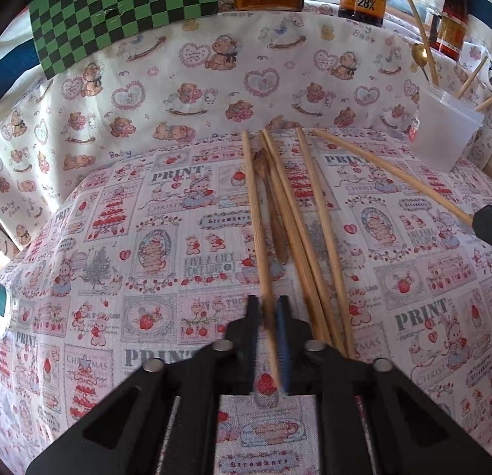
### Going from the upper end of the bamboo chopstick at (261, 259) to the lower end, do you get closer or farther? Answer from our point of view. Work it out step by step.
Ends: lower (278, 387); upper (245, 131)
Axis, upper to lower (right, down, forward): (0.08, 0.84, -0.54)
Result: Closer

